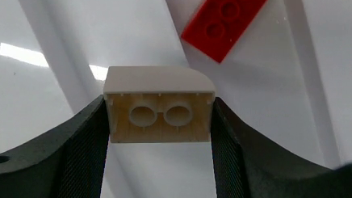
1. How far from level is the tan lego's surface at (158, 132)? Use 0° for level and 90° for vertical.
6°
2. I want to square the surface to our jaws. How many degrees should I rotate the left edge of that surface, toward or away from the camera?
turn it 1° away from the camera
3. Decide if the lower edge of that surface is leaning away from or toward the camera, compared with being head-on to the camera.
away
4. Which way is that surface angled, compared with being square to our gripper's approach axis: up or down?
up
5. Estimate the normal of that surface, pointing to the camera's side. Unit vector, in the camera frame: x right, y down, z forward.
(0.02, 0.47, -0.88)
